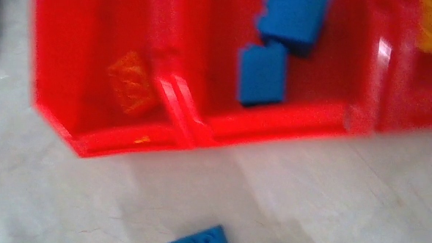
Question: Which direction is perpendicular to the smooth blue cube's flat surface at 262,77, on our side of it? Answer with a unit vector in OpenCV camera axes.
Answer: (-0.31, -0.20, -0.93)

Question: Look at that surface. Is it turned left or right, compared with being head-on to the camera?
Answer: Left

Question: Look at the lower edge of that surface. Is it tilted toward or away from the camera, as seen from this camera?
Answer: Toward

